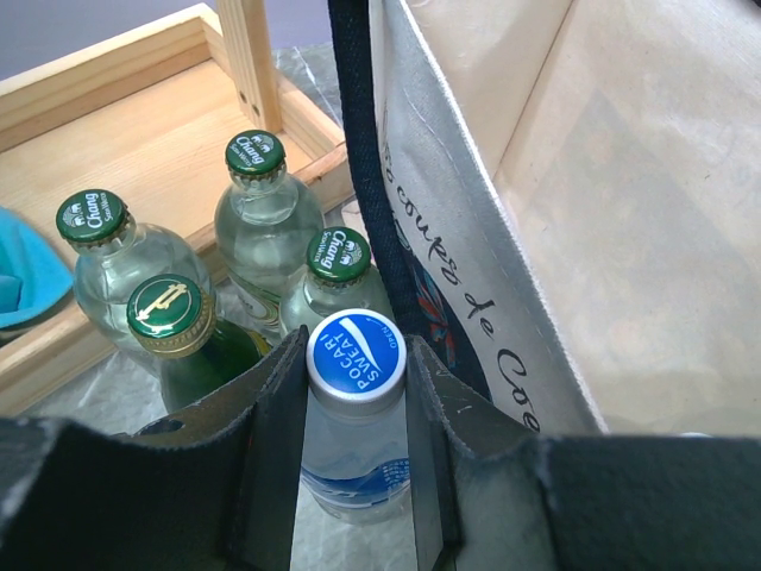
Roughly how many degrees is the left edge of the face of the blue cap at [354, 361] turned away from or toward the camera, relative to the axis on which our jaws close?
1 deg toward.

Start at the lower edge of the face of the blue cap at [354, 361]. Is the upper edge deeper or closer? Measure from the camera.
Deeper.

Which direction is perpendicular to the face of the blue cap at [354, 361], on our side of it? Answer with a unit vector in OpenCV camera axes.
[0.02, -0.53, -0.85]

